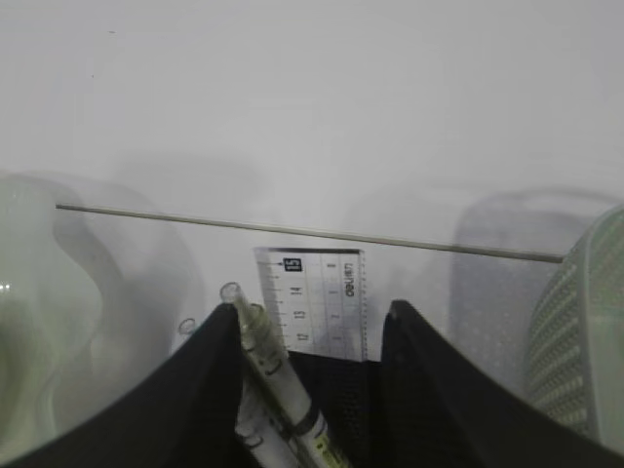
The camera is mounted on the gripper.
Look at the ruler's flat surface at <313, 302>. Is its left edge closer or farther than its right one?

farther

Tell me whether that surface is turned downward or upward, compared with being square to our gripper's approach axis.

down

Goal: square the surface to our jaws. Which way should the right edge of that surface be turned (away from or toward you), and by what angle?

turn it away from me by 8°

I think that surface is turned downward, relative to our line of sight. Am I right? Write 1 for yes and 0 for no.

1

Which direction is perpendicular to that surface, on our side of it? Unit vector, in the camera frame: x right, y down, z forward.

(-0.11, 0.67, -0.73)

